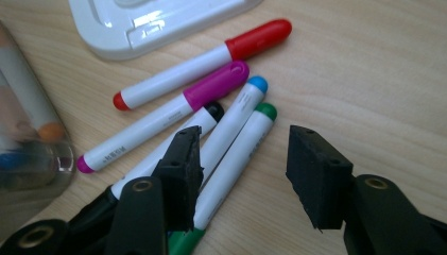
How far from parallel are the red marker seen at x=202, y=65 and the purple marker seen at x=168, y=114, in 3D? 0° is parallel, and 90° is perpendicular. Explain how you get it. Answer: Ends: right x=291, y=25; left x=115, y=105
Axis, left to right (right, down, forward): [0.92, -0.39, -0.07]
Other ends: right x=248, y=67; left x=78, y=168
Other axis, left to right: [0.86, -0.51, -0.03]
Result: 8°
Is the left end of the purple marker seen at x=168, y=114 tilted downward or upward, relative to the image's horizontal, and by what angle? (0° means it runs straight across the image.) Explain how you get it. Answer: Ends: left x=78, y=168; right x=248, y=67
Result: down by 31°
